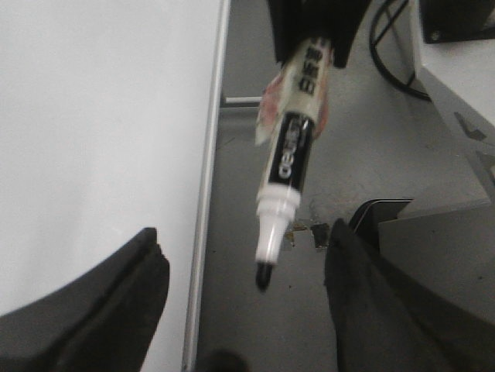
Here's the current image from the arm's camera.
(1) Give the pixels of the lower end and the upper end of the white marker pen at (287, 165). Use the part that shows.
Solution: (260, 289) and (315, 37)
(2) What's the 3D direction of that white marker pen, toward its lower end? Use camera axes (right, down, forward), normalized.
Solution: [-0.23, 0.90, -0.37]
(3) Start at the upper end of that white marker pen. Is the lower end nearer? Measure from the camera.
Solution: Yes
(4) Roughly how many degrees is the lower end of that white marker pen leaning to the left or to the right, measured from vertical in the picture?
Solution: 12 degrees left
